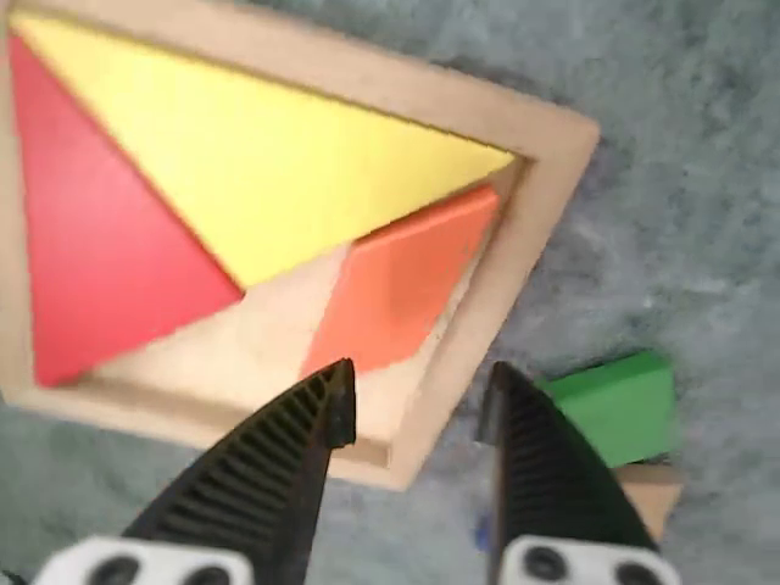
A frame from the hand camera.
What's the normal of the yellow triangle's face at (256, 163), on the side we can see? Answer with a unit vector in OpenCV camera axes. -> (-0.03, 0.57, -0.82)
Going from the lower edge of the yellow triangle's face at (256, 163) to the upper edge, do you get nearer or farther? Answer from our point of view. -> Nearer.
